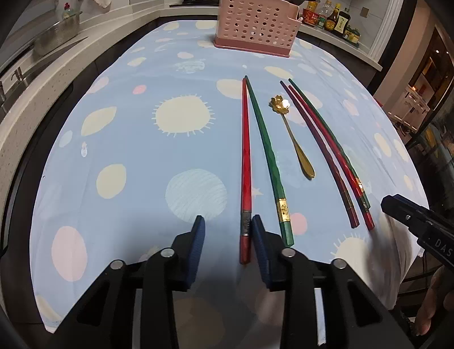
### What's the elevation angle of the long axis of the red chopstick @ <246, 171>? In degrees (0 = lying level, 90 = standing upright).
1°.

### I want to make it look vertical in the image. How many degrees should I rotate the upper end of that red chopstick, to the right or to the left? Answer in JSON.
{"turn": "none", "degrees": 0}

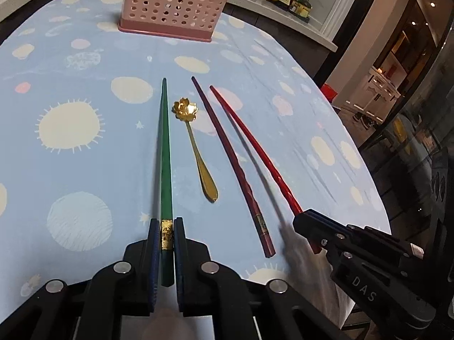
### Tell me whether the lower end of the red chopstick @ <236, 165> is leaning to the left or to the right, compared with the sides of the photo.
Right.

